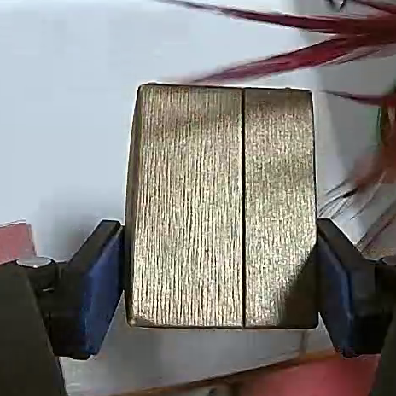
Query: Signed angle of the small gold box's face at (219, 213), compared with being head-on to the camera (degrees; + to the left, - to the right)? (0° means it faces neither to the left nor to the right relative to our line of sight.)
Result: -4
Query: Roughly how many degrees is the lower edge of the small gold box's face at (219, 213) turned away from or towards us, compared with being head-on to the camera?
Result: 7° towards us
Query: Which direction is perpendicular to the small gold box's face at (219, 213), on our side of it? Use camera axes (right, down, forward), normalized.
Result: (0.04, -0.14, -0.99)
